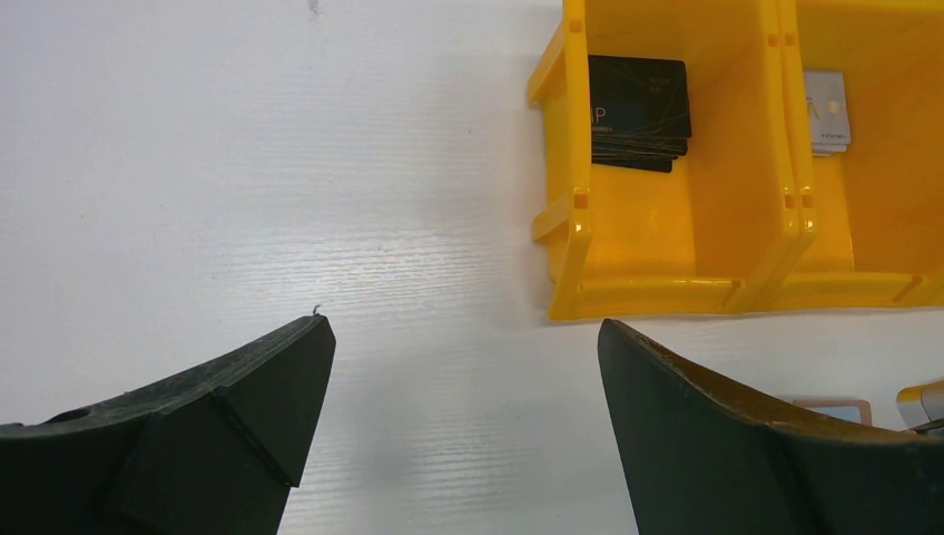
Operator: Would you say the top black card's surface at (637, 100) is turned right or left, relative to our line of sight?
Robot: right
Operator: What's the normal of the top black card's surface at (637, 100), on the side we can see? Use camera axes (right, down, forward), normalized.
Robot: (0.13, -0.07, -0.99)
